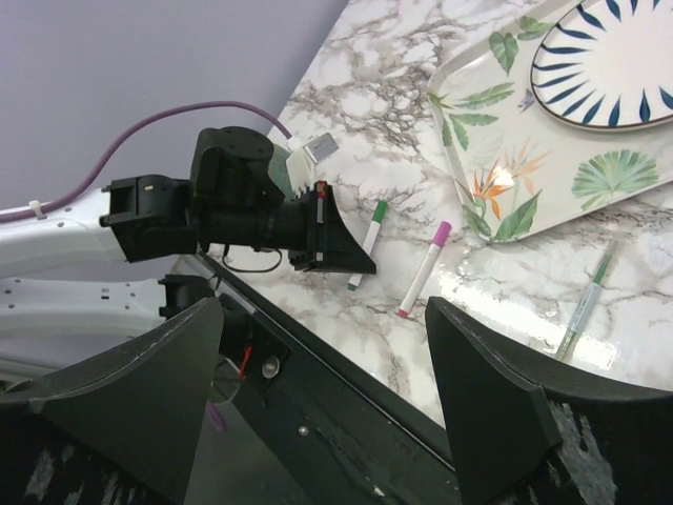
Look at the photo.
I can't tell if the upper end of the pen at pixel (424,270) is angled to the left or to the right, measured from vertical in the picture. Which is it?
To the right.
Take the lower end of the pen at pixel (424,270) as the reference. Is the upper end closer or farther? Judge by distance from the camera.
Farther.
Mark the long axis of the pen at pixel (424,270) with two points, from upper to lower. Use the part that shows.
(447,222) and (401,317)
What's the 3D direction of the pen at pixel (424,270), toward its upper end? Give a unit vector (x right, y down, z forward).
x=0.46, y=-0.88, z=0.13
